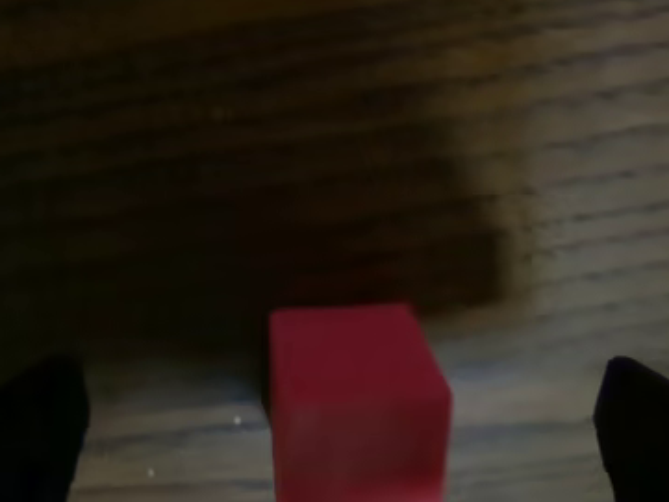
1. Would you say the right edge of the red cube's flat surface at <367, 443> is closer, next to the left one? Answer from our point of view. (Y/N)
N
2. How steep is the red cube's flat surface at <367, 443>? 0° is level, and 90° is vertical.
5 degrees
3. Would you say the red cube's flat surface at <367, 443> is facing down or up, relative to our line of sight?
down
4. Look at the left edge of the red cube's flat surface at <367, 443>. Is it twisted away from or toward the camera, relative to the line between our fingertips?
toward
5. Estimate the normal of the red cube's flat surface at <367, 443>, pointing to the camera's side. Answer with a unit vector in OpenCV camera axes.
(0.13, 0.34, -0.93)
